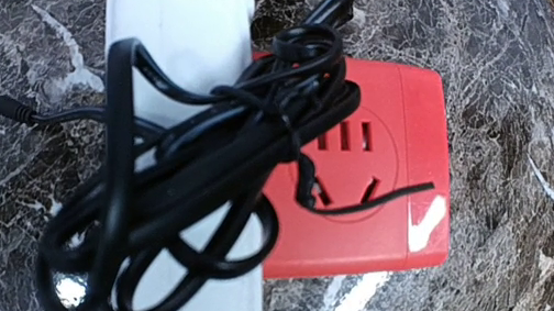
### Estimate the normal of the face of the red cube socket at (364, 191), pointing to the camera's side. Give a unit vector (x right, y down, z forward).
x=0.18, y=-0.06, z=-0.98

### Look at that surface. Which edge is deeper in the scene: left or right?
Right

